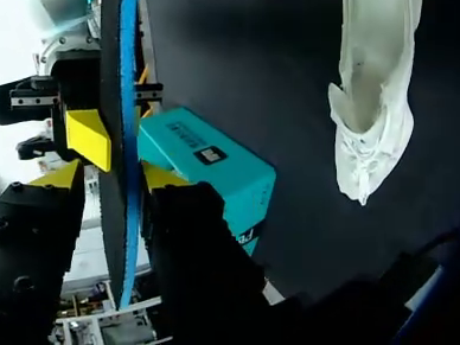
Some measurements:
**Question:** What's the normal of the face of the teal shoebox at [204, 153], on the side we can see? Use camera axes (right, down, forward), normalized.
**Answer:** x=0.06, y=-0.80, z=-0.60

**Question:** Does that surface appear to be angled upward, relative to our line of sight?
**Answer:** yes

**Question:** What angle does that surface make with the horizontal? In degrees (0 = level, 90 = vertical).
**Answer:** 90°

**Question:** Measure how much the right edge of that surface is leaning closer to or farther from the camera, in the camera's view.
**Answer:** 0°

